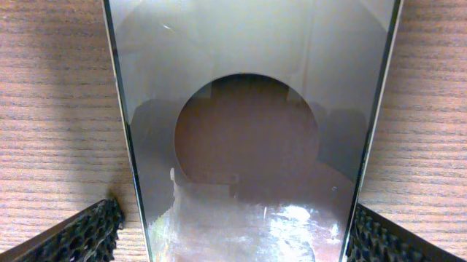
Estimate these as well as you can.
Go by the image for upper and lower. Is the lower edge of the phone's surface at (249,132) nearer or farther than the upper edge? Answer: Farther
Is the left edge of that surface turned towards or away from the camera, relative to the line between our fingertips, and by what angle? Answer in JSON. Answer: {"direction": "away", "degrees": 1}
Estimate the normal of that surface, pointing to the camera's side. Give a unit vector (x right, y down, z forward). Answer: (-0.02, 0.34, -0.94)
